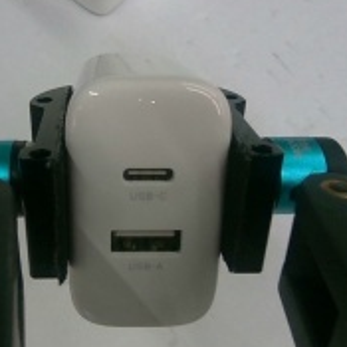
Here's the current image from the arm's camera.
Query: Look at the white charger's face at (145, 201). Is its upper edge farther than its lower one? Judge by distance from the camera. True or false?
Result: False
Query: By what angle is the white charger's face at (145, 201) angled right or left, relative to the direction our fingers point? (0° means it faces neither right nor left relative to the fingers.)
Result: Left by 2°
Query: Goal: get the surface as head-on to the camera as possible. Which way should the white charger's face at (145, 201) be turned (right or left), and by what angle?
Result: Turn it left by 4°
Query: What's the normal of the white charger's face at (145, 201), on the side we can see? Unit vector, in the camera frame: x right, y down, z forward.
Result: [0.13, 0.31, -0.94]
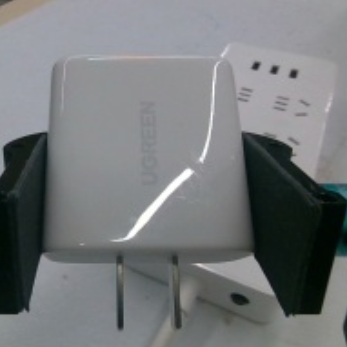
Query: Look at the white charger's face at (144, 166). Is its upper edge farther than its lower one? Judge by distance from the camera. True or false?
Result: True
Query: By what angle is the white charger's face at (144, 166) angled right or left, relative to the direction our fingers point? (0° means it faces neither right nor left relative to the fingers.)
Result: Left by 1°
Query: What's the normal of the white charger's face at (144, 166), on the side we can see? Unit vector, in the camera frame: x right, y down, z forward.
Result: [0.15, -0.30, -0.94]
